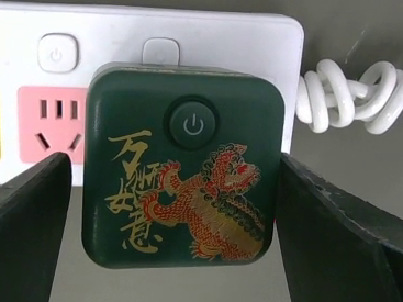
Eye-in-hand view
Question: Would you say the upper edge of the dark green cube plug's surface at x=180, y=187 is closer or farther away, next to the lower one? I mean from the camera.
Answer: Closer.

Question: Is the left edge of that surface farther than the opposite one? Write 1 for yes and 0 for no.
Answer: 0

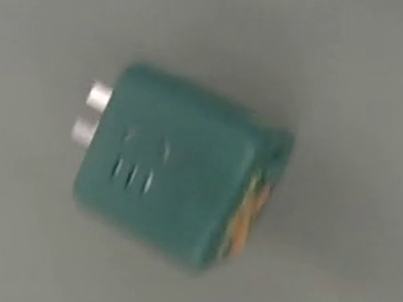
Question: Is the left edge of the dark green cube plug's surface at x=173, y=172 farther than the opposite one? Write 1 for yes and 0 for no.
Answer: 1

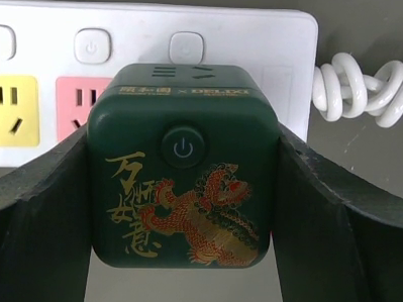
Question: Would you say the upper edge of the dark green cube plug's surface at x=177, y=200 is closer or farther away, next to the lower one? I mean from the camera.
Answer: Closer.

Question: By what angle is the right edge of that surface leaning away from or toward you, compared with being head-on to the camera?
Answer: 0 degrees.

